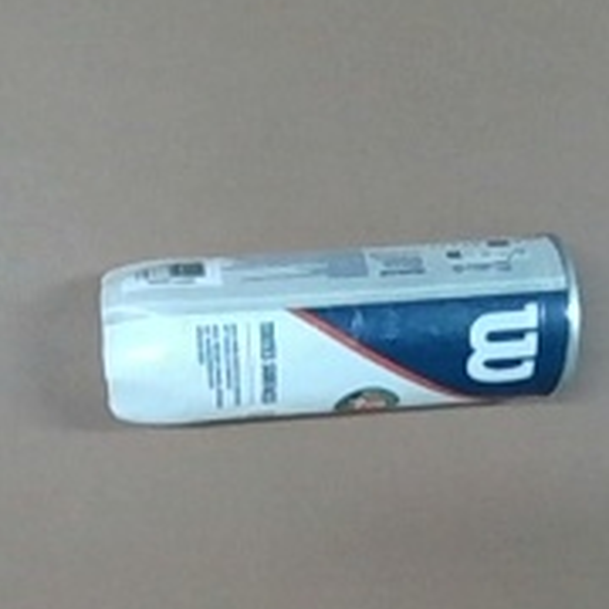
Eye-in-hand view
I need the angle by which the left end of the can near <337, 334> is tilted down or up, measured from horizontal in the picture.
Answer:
3° down
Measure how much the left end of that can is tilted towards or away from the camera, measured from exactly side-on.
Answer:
7° towards
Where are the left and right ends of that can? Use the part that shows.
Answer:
<102, 348> and <580, 319>
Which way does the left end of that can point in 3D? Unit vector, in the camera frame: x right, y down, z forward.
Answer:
[-0.99, 0.05, -0.09]
